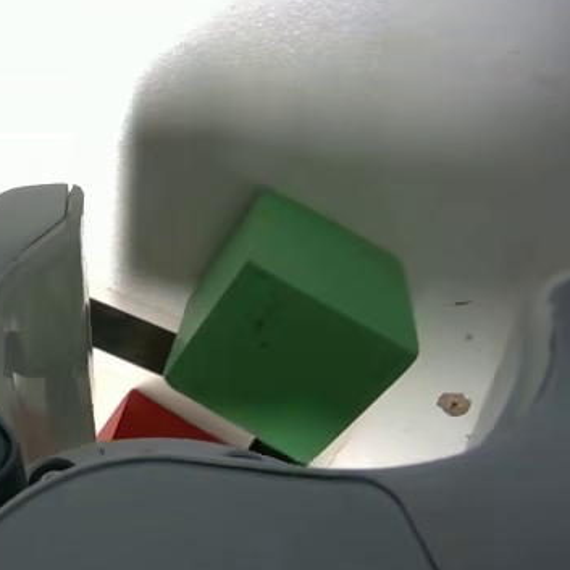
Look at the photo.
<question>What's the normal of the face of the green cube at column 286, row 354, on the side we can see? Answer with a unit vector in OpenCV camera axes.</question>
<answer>x=-0.07, y=0.50, z=-0.87</answer>
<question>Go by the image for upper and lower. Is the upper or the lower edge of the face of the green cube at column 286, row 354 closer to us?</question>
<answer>The upper edge.</answer>
